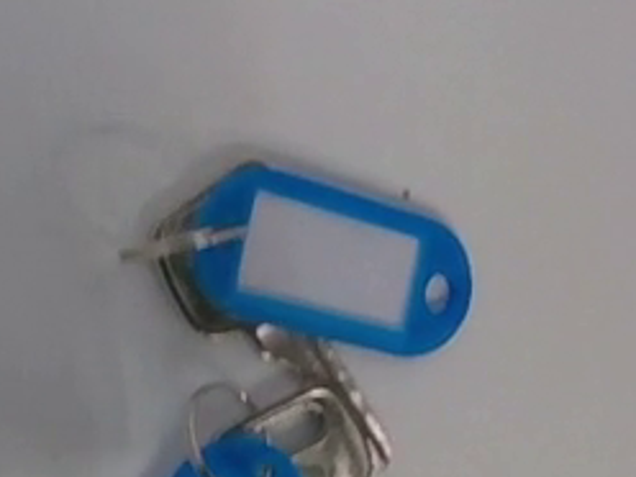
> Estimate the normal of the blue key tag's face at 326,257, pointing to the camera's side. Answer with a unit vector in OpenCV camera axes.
[0.48, 0.02, -0.88]
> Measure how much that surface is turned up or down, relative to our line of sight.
down by 2 degrees
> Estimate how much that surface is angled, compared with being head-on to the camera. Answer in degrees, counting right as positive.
29
